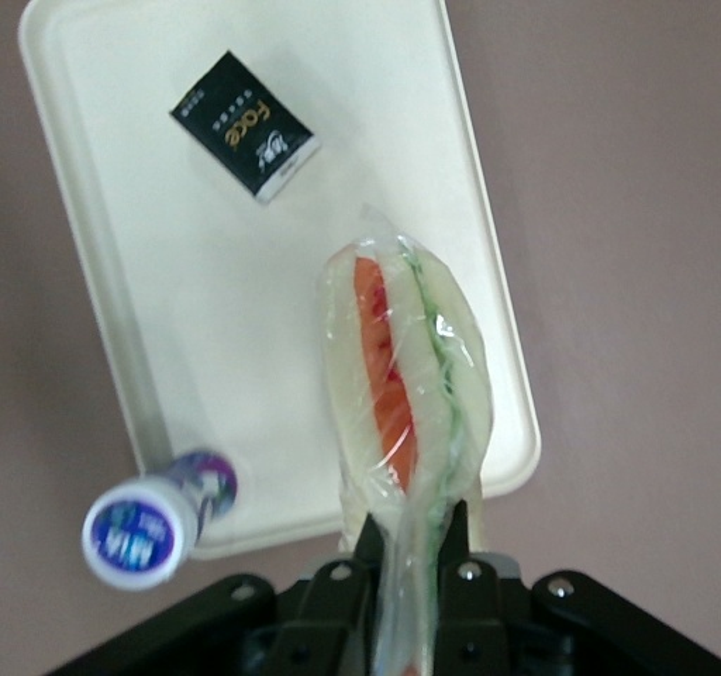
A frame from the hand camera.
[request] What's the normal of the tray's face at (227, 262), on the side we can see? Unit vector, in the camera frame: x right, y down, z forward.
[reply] (-0.16, 0.08, -0.98)
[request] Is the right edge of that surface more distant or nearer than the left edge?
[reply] nearer
